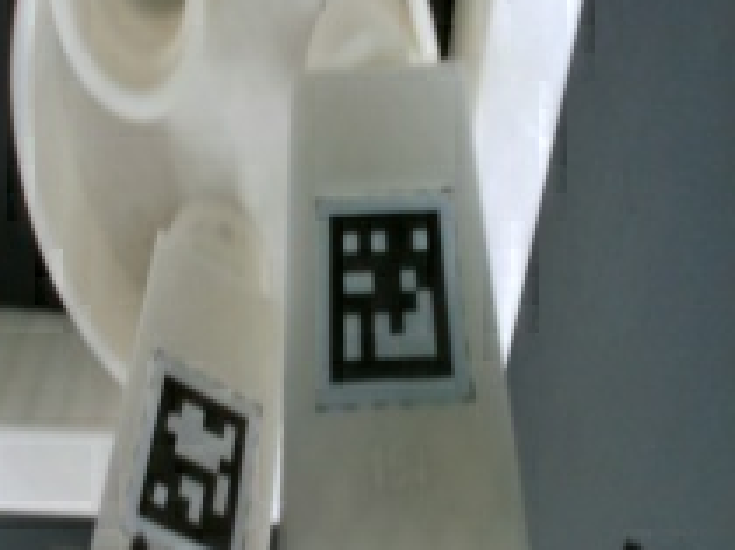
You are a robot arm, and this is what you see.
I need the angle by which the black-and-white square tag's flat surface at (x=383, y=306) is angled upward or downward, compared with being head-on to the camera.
Upward by 35°.
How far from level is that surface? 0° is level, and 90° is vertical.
72°.
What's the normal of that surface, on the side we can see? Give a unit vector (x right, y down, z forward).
x=0.01, y=-0.59, z=-0.80
